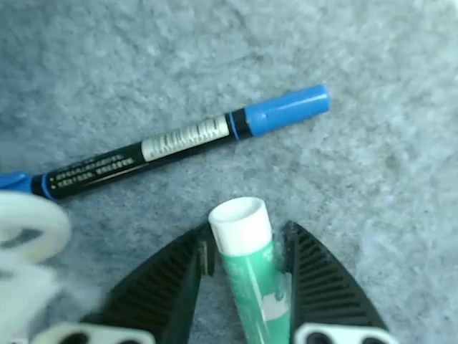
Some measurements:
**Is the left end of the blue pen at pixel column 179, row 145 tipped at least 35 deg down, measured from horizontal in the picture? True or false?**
false

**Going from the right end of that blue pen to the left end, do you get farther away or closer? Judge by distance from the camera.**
farther away

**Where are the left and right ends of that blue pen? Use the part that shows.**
column 5, row 201 and column 328, row 96

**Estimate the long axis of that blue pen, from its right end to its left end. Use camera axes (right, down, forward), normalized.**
(-0.95, 0.29, 0.11)

